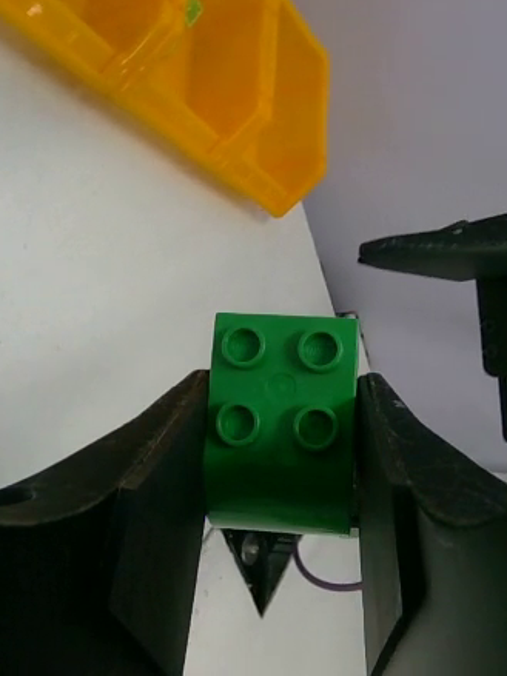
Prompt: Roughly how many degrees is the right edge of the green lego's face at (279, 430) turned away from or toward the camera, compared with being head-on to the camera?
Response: toward by 5 degrees

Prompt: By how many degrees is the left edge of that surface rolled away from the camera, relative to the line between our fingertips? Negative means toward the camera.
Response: 3

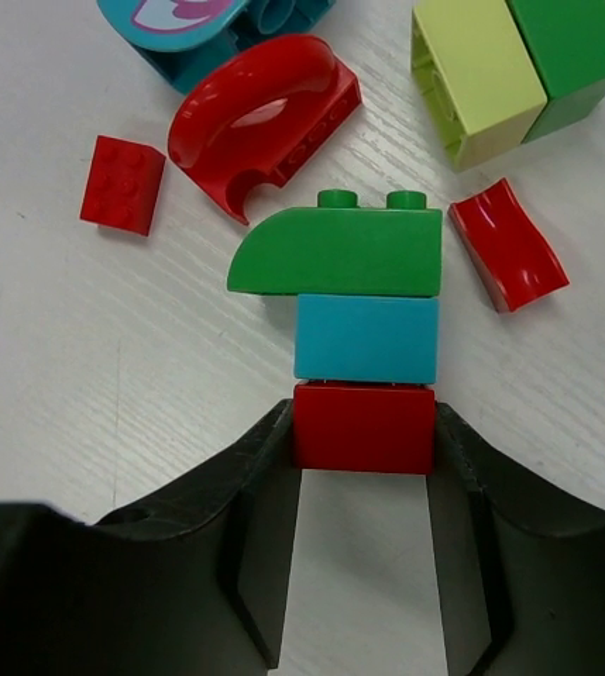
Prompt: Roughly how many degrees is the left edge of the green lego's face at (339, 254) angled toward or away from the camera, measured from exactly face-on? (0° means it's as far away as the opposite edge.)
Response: away by 6 degrees

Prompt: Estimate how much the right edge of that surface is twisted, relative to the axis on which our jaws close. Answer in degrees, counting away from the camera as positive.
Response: -2

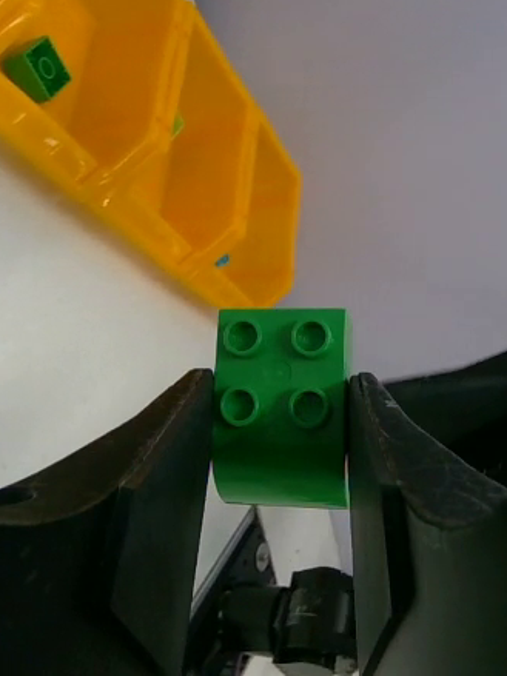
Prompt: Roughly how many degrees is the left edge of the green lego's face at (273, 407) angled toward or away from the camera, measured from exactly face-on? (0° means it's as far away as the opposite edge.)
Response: away by 7 degrees

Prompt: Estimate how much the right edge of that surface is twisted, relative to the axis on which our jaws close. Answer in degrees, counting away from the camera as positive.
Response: -5

